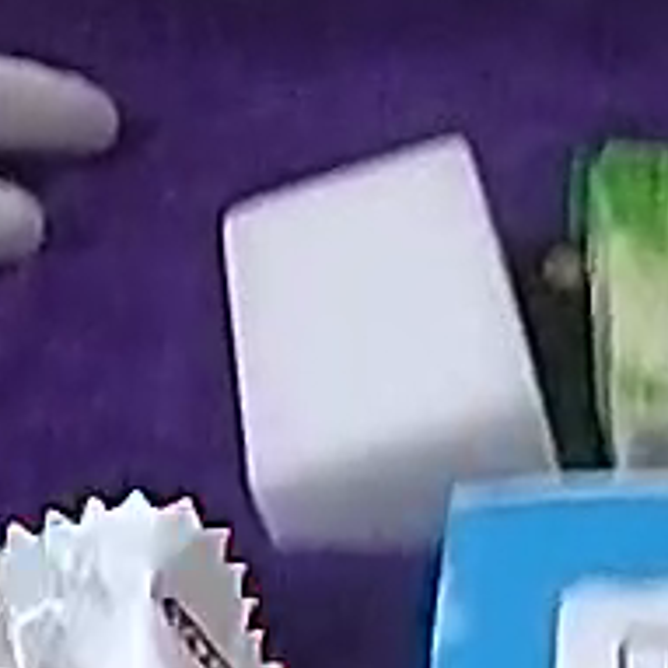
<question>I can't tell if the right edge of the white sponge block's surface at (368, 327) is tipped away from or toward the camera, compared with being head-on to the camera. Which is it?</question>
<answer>toward</answer>
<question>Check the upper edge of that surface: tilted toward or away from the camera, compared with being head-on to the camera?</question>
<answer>away</answer>
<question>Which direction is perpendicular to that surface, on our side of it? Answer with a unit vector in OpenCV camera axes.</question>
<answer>[-0.31, -0.72, -0.62]</answer>
